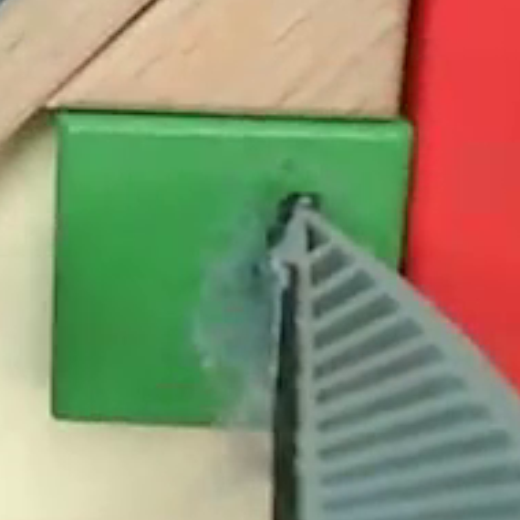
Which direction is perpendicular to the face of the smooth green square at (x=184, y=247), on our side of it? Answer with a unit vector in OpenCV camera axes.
x=0.10, y=0.40, z=-0.91
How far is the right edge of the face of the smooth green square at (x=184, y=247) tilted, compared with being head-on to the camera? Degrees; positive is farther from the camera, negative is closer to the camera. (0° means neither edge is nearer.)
3
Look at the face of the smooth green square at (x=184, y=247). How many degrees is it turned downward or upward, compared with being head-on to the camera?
23 degrees down
